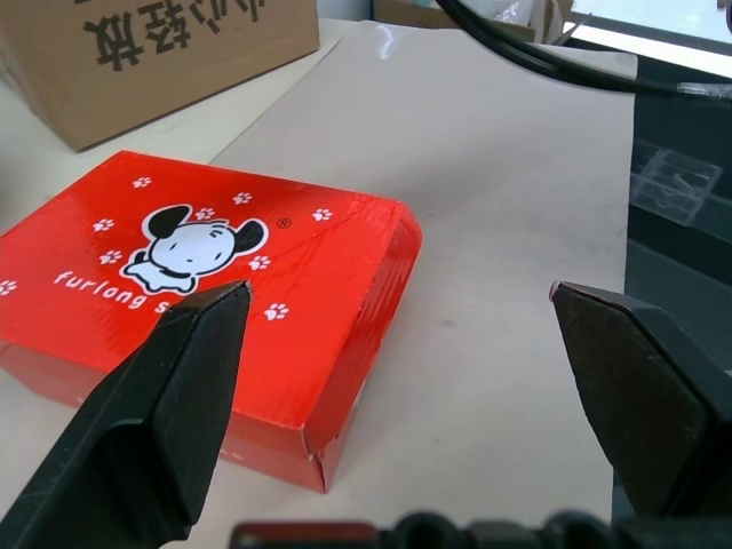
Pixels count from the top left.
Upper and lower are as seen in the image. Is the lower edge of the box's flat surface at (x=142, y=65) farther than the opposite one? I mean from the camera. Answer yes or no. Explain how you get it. Normal (right, down, forward): (0.70, 0.44, -0.56)
Result: Yes.
